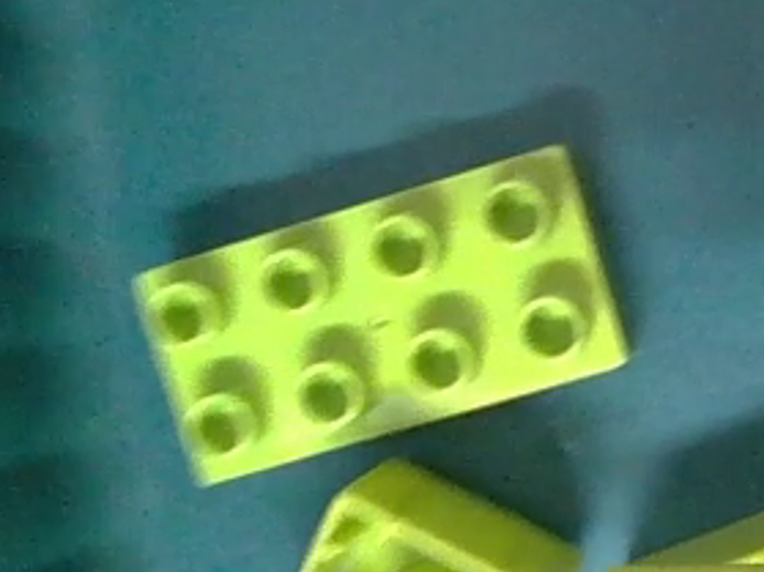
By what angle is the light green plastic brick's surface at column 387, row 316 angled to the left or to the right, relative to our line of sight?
22 deg left
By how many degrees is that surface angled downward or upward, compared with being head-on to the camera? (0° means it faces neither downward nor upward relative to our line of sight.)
5 deg down
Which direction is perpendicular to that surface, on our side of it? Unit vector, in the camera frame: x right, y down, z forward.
[-0.38, 0.05, -0.92]
